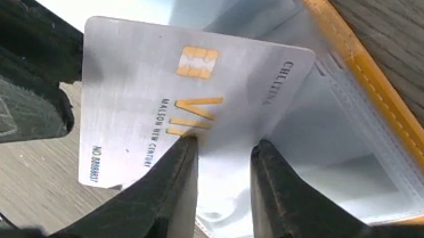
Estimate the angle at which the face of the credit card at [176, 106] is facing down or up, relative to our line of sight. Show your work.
Normal (right, down, forward): [0.02, 0.79, -0.61]
Result: down by 51 degrees
